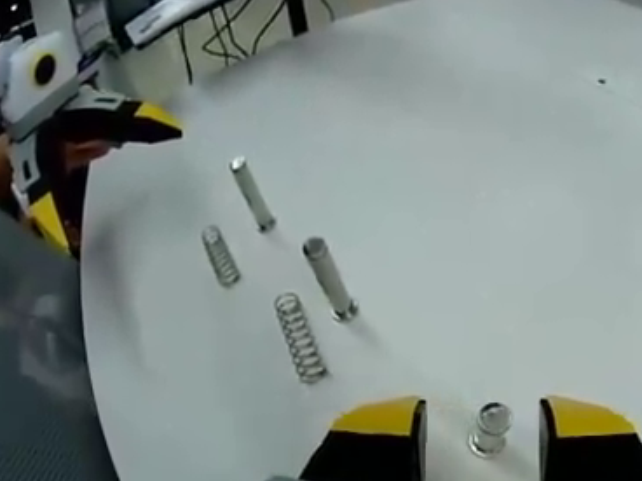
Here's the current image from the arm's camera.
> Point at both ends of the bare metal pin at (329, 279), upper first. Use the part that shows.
(310, 238) and (350, 320)
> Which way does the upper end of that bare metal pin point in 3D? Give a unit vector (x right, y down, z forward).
x=-0.29, y=-0.64, z=-0.71
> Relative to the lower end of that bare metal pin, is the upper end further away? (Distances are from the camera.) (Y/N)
N
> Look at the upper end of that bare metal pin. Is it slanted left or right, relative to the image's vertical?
left
